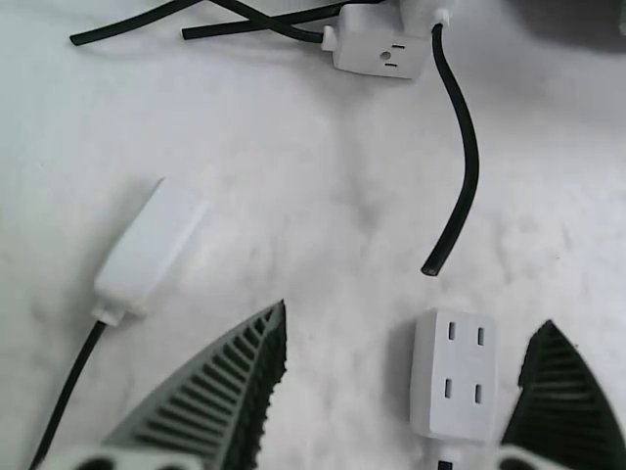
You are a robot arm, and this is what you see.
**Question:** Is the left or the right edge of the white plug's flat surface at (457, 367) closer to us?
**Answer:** Left

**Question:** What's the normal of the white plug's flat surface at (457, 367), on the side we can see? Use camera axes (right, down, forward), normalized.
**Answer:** [0.13, -0.35, -0.93]

